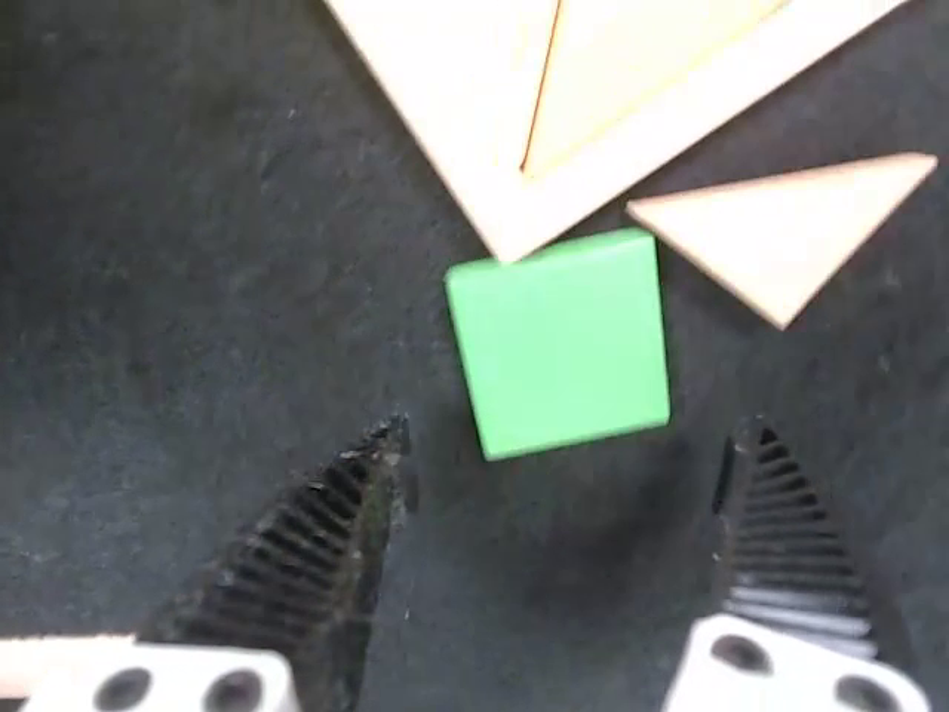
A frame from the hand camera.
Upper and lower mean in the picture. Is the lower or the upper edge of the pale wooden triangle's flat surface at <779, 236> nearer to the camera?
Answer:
Upper.
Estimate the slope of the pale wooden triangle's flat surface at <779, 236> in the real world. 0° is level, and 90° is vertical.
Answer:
3°.
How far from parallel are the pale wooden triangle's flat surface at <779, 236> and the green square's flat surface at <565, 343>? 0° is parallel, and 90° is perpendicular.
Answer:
2°.
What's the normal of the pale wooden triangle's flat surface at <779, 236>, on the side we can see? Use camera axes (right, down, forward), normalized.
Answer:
(0.03, 0.36, -0.93)
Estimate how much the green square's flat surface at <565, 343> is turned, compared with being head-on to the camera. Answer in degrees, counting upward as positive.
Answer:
-20
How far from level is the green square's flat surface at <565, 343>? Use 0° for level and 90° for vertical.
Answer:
1°.
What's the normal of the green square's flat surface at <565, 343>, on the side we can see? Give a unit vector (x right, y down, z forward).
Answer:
(0.05, 0.36, -0.93)
